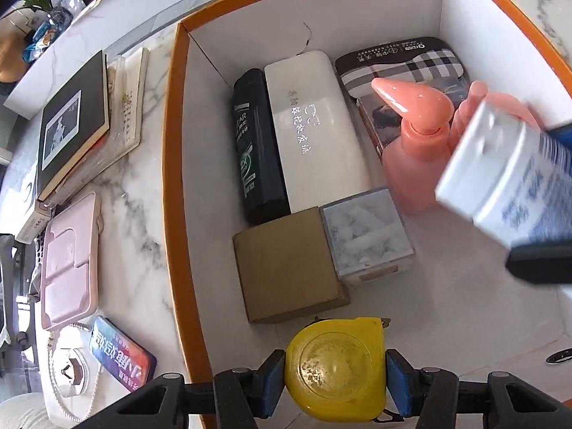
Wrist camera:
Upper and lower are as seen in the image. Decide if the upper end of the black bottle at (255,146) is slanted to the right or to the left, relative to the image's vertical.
To the left.
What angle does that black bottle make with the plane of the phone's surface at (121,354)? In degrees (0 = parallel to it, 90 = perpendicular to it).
3°.
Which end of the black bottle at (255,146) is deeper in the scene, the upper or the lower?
The upper end.
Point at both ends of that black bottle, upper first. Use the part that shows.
(245,69) and (268,223)
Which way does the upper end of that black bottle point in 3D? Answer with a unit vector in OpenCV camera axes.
[-0.19, -0.91, 0.37]
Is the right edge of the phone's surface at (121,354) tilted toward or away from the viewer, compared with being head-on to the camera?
Toward the viewer.
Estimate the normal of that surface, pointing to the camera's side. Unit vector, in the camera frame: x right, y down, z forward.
[-0.31, -0.35, -0.88]
